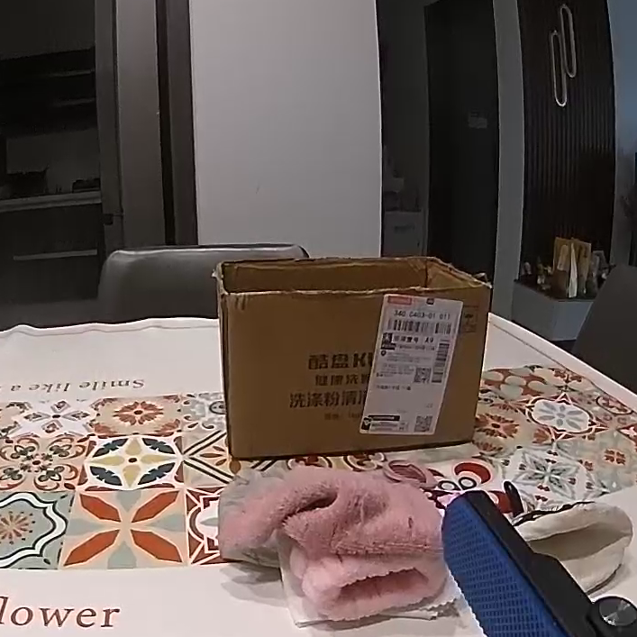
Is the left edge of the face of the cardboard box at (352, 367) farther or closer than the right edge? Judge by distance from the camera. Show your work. Normal (right, down, forward): (0.19, 0.30, -0.93)
Result: Closer
